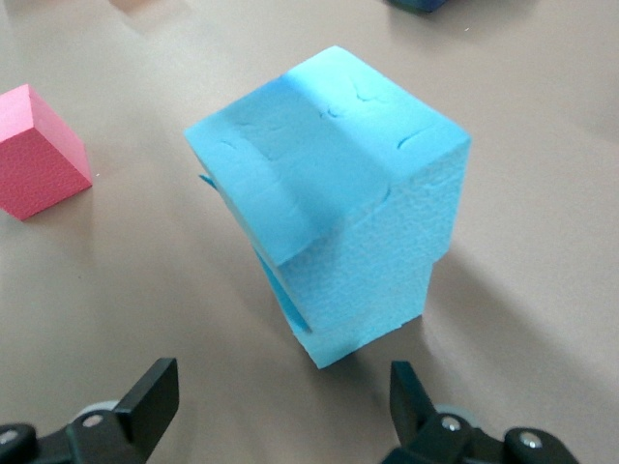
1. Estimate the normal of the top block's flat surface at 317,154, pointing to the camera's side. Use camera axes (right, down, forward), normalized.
[-0.18, -0.50, -0.85]
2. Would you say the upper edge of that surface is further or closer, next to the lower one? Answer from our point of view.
further
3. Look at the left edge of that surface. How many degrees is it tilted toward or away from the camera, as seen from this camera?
away by 12°
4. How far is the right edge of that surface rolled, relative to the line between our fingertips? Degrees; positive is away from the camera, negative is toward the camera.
-10
